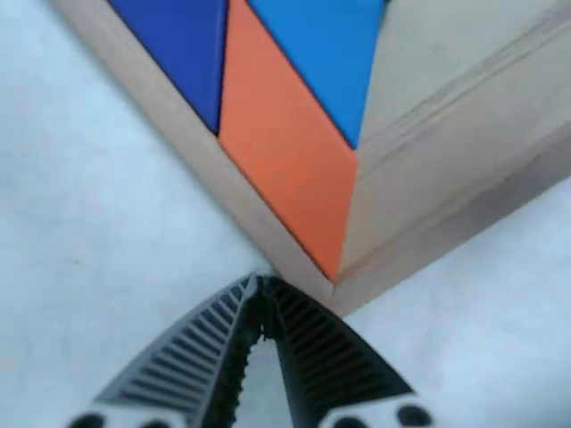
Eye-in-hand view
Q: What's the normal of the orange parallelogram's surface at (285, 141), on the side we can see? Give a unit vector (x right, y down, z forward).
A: x=0.00, y=0.28, z=-0.96
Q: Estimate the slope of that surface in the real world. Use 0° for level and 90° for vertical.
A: 1°.
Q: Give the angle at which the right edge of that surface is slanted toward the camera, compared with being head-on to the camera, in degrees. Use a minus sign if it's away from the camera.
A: 0
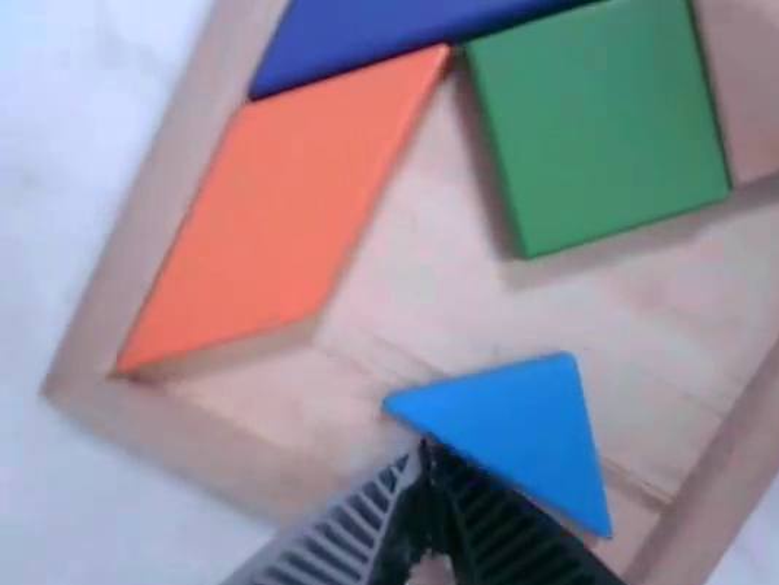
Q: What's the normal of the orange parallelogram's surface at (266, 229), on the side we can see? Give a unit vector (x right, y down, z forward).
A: x=-0.14, y=0.02, z=-0.99
